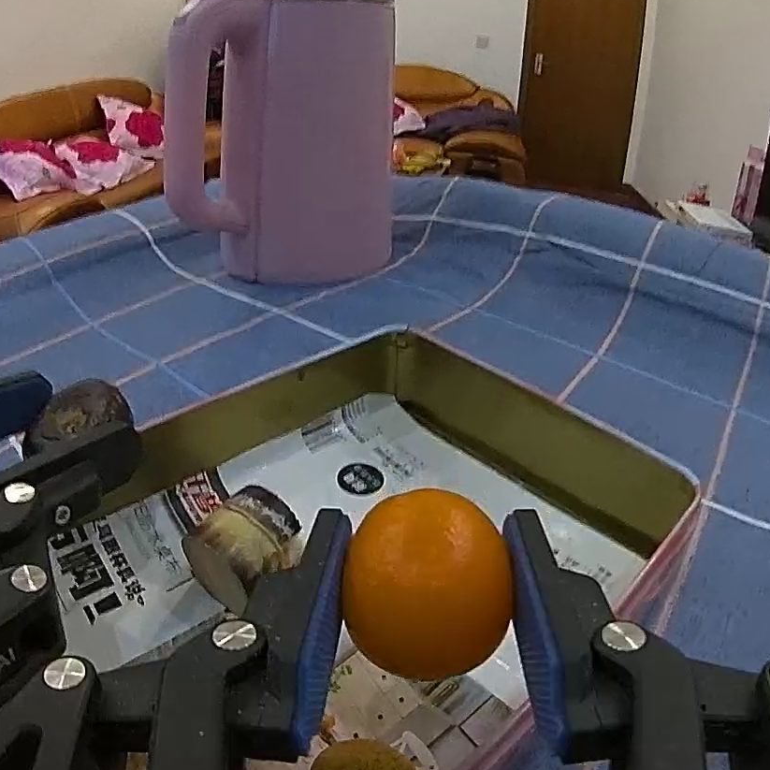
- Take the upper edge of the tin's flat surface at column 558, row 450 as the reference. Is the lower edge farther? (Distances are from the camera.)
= Yes.
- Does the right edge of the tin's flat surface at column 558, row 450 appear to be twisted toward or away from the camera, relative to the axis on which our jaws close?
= Toward.
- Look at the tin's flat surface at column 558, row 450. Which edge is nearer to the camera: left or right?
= Right.
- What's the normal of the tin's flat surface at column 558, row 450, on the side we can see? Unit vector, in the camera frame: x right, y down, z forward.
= [-0.75, 0.39, -0.54]
